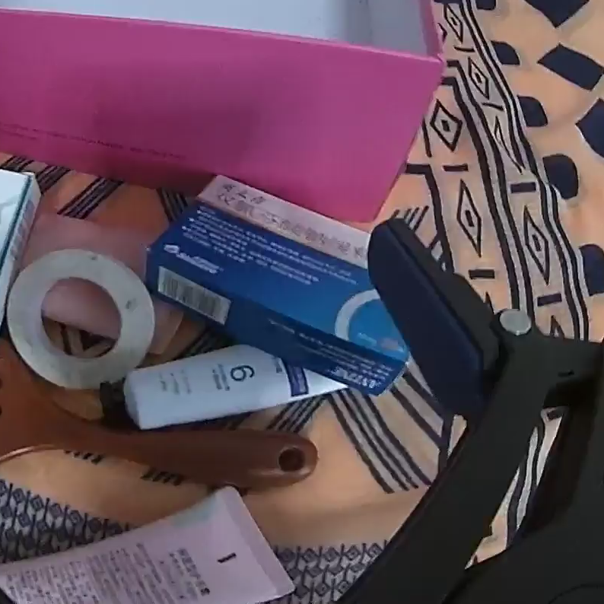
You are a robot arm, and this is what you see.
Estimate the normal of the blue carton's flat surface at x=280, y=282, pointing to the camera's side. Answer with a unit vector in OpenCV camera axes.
(0.24, -0.55, -0.80)
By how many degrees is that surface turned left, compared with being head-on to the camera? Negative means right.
-14
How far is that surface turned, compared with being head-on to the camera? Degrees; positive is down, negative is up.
-37
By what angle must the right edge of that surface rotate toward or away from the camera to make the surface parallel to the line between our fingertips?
Turn it 3° toward the camera.
